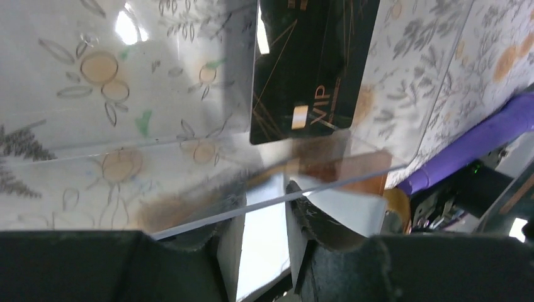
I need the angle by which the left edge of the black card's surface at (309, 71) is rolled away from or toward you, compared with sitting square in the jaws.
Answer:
toward me by 30 deg
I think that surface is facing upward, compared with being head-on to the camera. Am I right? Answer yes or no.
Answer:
no
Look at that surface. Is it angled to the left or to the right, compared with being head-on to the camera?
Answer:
to the right
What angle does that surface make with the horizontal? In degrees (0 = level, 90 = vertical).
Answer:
2 deg
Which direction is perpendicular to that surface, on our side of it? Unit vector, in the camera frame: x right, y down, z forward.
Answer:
(0.50, 0.44, -0.75)
